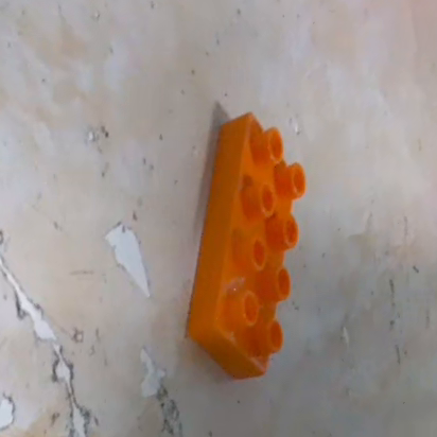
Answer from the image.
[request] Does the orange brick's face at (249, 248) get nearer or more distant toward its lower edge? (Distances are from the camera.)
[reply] nearer
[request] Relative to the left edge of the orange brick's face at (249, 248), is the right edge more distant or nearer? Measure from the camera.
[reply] more distant
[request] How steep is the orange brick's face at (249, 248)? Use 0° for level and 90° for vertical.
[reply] 2 degrees
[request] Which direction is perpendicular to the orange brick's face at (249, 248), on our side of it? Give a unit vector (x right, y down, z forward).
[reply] (0.84, -0.23, -0.49)
